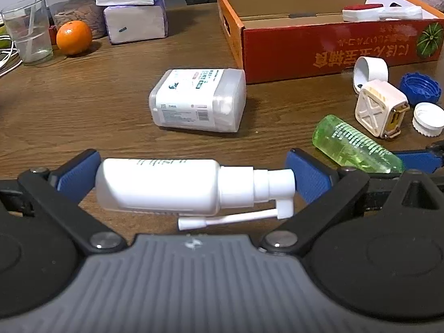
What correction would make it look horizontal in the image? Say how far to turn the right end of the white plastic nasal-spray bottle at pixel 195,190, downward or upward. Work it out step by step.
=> Ends: right 294,192; left 96,179
Result: Turn it up by 4°.
